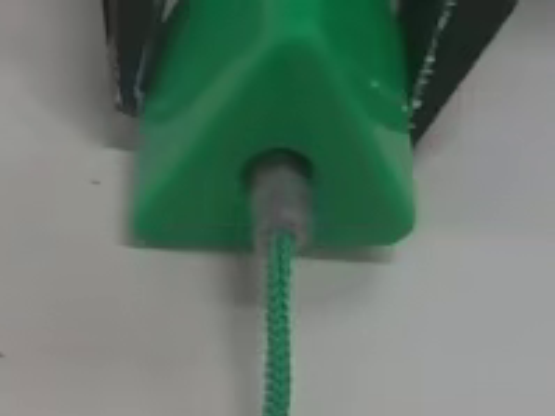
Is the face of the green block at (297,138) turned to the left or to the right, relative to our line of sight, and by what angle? 1 degree right
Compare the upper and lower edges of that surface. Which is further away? lower
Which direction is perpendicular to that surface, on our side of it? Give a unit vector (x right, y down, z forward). x=0.00, y=0.58, z=-0.82
